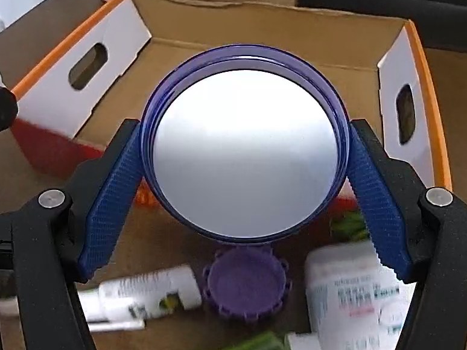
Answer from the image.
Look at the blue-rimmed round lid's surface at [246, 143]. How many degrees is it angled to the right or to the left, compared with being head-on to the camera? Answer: 2 degrees right
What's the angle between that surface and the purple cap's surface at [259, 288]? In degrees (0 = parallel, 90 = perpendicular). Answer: 26 degrees
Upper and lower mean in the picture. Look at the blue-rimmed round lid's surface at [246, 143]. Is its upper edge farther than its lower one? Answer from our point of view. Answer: yes
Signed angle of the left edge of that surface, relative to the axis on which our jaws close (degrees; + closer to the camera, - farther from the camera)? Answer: 1
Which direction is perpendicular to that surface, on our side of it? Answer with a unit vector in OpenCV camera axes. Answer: (0.00, -0.15, -0.99)
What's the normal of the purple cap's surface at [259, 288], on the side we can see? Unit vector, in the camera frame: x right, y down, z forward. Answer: (-0.03, -0.57, -0.82)
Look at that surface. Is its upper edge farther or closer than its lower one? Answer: farther
